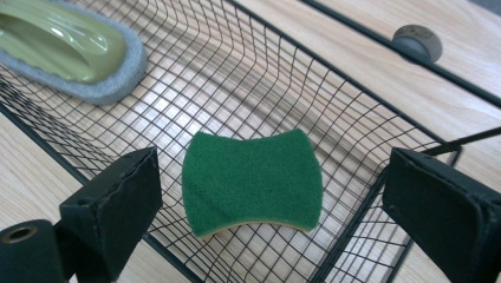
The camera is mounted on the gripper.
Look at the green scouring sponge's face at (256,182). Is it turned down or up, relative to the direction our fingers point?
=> Up
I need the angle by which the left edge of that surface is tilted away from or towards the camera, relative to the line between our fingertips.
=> 2° towards
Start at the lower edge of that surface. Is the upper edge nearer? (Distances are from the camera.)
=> No
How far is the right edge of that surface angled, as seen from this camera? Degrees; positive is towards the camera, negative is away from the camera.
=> -4
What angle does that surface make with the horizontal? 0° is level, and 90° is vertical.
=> 5°
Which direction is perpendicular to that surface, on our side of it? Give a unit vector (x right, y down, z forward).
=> (0.05, -0.37, -0.93)
